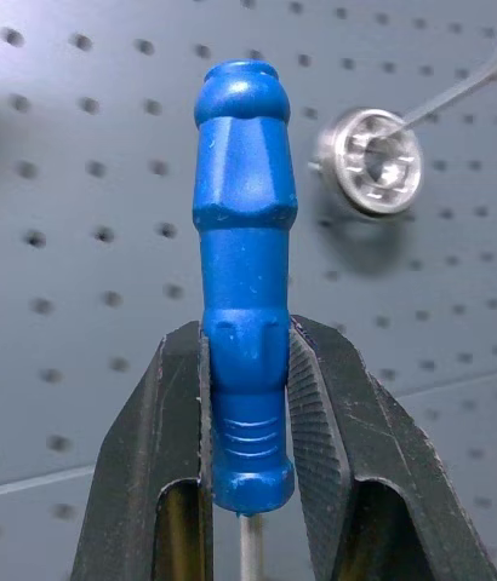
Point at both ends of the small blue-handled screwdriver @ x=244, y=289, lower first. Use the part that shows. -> x=246, y=517 and x=242, y=60
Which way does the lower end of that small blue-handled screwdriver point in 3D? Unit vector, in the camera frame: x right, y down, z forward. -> x=0.01, y=1.00, z=0.00
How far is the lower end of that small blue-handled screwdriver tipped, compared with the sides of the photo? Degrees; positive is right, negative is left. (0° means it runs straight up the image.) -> 1
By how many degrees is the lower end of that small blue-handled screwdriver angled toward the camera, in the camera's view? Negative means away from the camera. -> 0
